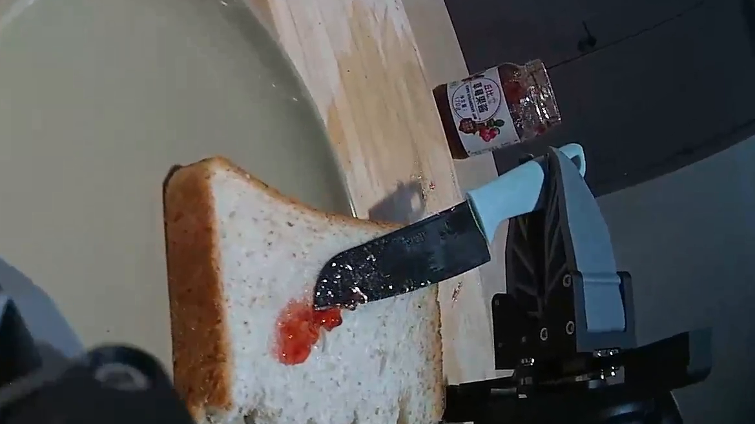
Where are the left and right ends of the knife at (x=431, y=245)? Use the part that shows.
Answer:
(x=313, y=306) and (x=548, y=173)
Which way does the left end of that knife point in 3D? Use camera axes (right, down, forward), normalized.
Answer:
x=-0.48, y=0.21, z=-0.85
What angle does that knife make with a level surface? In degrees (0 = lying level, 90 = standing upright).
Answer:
14 degrees
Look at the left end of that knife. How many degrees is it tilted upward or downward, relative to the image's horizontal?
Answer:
30 degrees down
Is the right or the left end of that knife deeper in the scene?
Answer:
right
